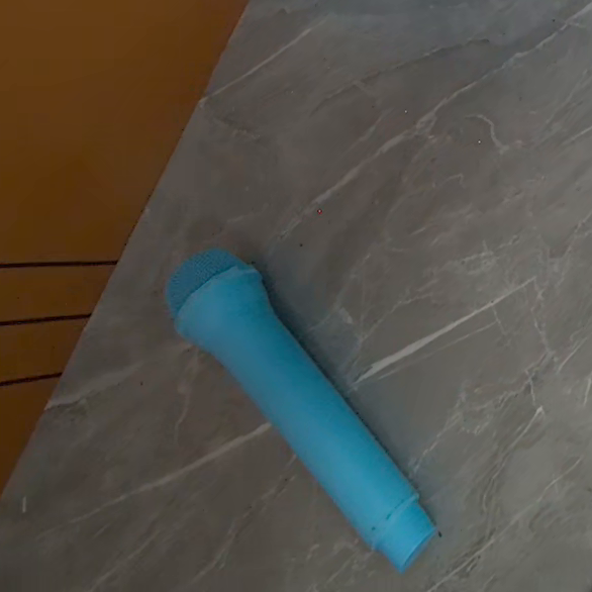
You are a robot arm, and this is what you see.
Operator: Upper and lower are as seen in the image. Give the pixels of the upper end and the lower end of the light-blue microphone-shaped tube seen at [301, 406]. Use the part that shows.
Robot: [187, 260] and [418, 555]
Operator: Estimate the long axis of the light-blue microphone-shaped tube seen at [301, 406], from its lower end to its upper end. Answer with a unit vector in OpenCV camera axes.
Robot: x=-0.58, y=-0.68, z=0.45
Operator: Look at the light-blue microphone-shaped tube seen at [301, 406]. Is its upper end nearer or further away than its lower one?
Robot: further away
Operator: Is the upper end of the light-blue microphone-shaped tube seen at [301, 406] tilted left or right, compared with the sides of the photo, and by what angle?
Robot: left by 38 deg
